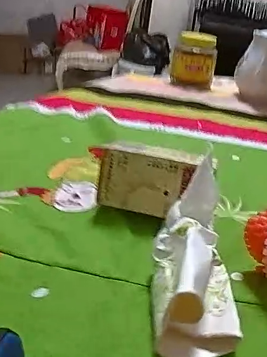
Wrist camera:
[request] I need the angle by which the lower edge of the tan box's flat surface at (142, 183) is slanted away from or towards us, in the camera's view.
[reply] 10 degrees away from us.
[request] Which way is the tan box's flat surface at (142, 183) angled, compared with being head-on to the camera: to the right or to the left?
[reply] To the left.
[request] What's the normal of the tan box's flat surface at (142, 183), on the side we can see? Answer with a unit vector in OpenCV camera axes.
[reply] (-0.24, 0.17, -0.96)
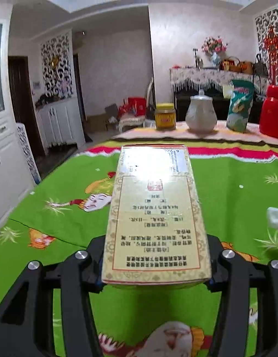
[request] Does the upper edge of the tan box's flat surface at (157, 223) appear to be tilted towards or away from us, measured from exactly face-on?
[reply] Away from us.
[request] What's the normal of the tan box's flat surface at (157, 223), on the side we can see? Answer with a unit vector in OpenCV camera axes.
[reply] (-0.05, -0.66, -0.75)
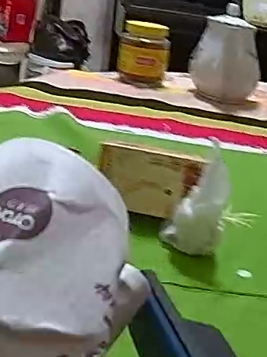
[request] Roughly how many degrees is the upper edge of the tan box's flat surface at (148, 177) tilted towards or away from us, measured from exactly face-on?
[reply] 6 degrees towards us.
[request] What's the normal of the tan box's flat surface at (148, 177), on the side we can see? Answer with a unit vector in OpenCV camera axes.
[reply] (-0.03, 0.11, -0.99)
